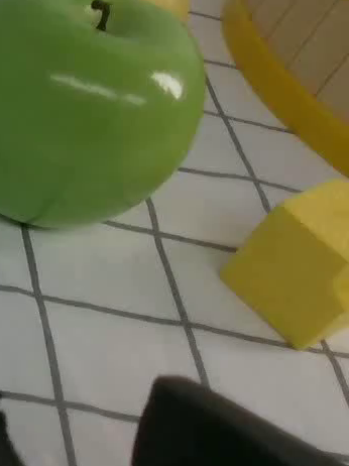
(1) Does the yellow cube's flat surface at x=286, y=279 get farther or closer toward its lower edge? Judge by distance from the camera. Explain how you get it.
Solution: Normal (right, down, forward): [-0.56, 0.28, -0.78]
Result: Farther.
